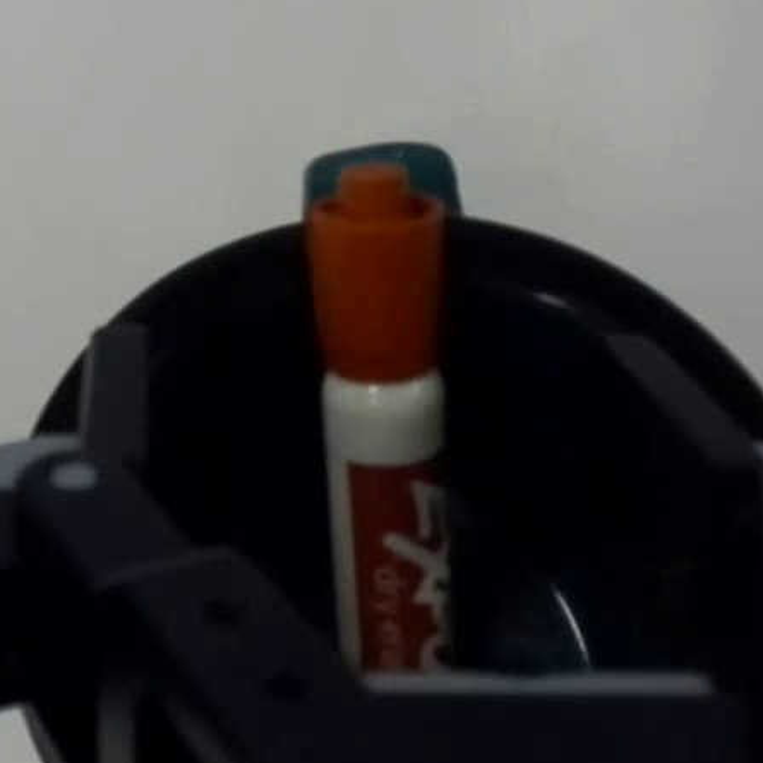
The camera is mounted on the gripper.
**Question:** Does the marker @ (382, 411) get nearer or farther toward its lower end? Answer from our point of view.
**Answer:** farther

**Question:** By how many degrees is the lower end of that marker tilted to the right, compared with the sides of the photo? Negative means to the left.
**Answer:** 3

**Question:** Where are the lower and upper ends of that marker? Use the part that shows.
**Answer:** (397, 673) and (369, 163)

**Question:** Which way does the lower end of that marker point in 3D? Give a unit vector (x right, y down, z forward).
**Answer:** (0.04, 0.93, 0.36)

